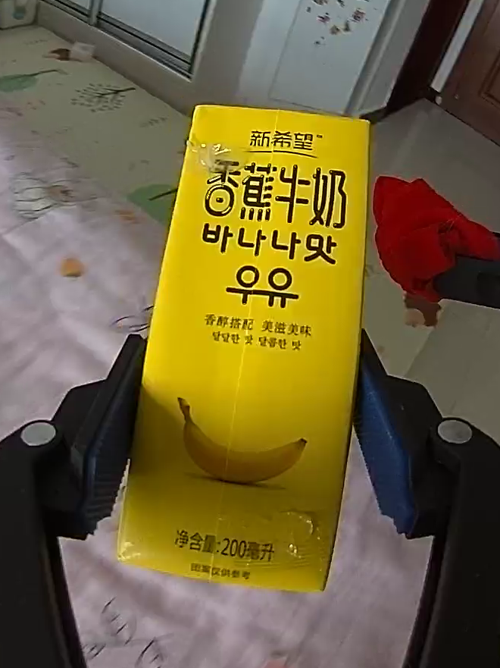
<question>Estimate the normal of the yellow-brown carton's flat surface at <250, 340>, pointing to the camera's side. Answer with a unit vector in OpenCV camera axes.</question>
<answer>(-0.03, -0.17, -0.99)</answer>
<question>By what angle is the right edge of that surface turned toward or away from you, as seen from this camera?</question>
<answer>toward me by 2°</answer>
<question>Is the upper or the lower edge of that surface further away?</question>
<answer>the upper edge</answer>
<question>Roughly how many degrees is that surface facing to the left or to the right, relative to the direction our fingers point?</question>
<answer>to the left by 4°</answer>
